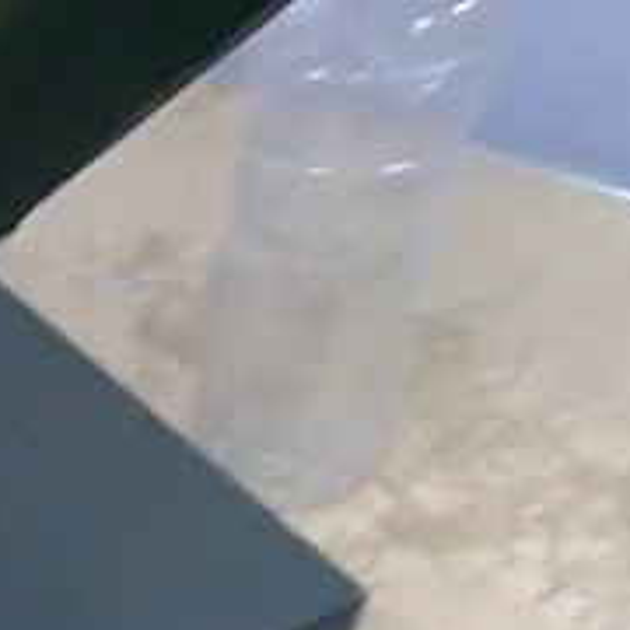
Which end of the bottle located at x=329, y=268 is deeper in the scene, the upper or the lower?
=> Lower.
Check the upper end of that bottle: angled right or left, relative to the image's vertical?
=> Right.
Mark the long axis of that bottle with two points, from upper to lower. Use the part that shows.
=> x=384, y=1 and x=279, y=506
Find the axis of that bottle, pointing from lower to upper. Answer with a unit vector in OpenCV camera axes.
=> (0.12, -0.84, -0.53)
